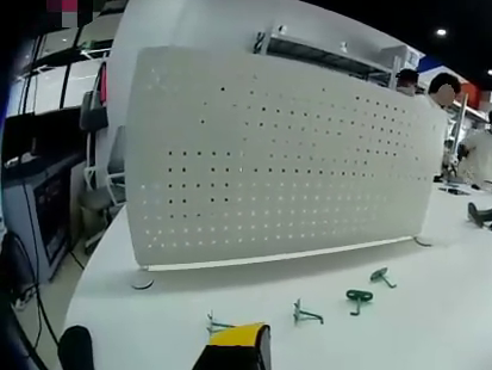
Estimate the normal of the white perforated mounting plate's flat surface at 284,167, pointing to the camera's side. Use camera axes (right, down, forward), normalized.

[0.16, 0.25, -0.95]

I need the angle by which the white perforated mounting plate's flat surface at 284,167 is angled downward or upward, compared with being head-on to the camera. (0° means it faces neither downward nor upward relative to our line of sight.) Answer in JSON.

{"direction": "down", "degrees": 12}

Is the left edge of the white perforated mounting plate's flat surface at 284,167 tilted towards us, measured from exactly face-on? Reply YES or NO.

YES

